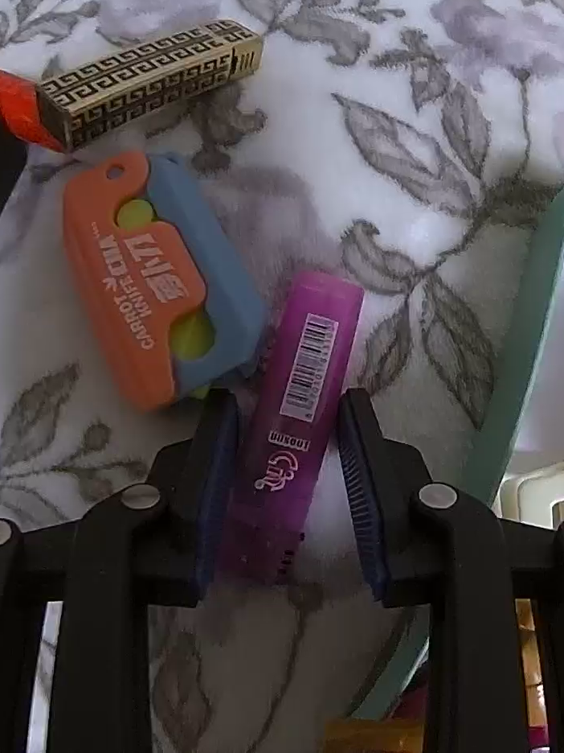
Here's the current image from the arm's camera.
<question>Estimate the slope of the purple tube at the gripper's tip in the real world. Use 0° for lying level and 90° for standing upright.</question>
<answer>1°</answer>
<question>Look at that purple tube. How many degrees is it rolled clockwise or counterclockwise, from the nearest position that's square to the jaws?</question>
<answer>clockwise by 18°</answer>
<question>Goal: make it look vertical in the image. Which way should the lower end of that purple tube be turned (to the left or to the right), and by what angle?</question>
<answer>turn it to the right by 15°</answer>
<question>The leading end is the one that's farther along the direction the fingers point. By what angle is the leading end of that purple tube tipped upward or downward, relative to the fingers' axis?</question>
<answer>upward by 54°</answer>
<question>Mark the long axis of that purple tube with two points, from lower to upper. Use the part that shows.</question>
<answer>(250, 578) and (330, 275)</answer>
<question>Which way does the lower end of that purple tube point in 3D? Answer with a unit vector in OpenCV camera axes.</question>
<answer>(-0.25, 0.95, -0.16)</answer>
